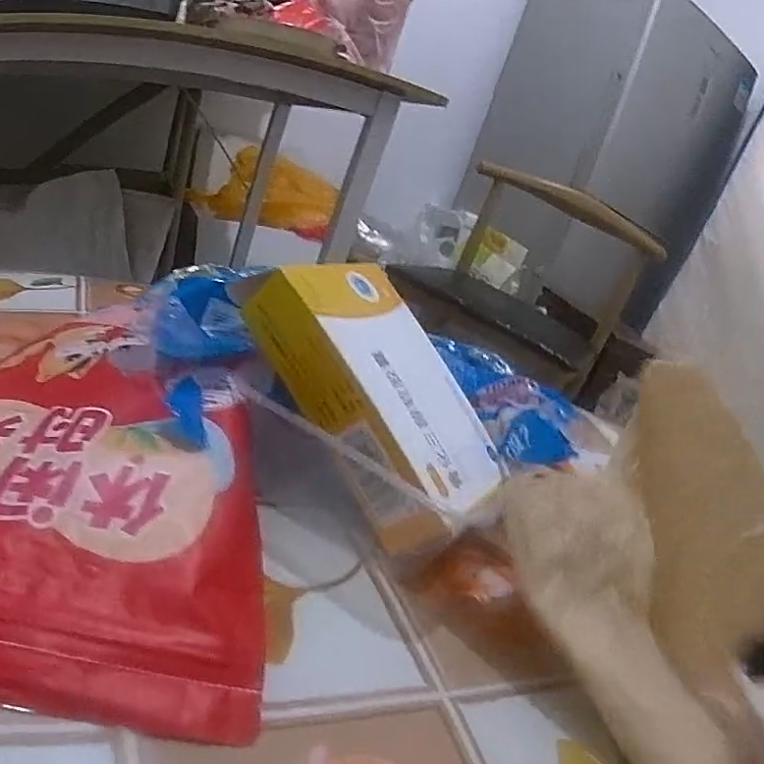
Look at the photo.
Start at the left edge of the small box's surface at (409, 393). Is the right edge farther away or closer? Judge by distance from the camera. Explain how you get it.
Normal (right, down, forward): [0.67, -0.51, -0.53]
Result: Farther away.

